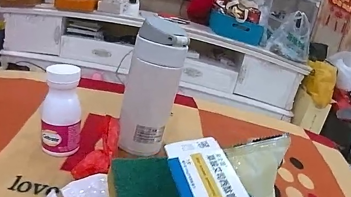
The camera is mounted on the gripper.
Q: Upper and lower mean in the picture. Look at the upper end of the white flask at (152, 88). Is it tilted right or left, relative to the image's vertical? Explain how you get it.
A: Ends: upper (167, 18); lower (136, 158)
Result: Right.
